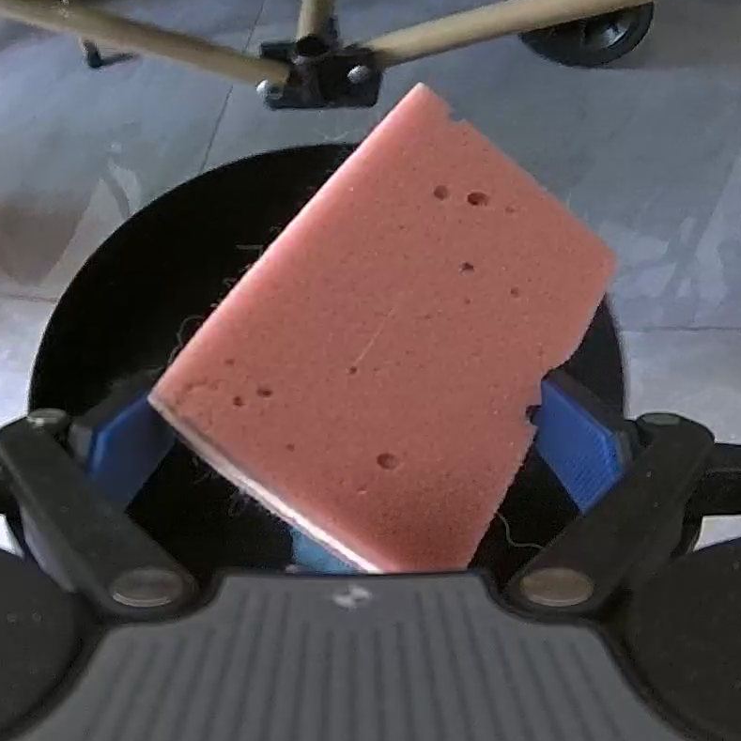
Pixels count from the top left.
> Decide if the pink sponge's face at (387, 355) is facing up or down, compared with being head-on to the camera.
Up.
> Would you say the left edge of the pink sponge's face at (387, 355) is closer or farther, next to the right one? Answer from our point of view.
Closer.
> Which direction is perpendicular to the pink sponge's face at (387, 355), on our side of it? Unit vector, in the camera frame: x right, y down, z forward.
x=0.38, y=-0.22, z=-0.90
